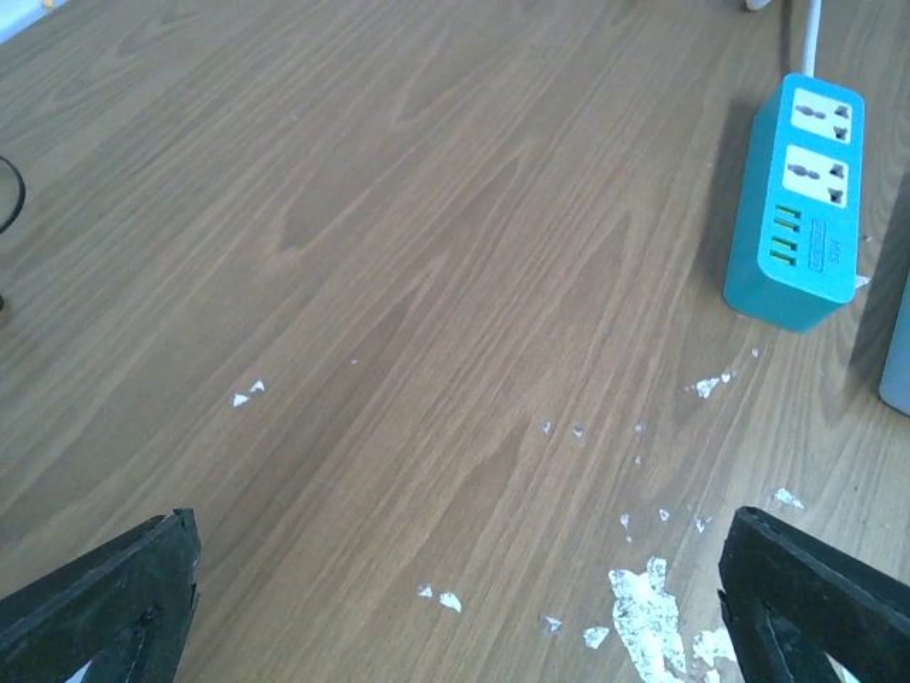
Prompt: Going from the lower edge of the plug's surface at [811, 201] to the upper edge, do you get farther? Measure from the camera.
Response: yes

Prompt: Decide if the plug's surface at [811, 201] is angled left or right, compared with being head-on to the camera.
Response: right

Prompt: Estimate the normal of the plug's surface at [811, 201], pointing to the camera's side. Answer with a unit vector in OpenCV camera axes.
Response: [0.08, -0.44, -0.89]

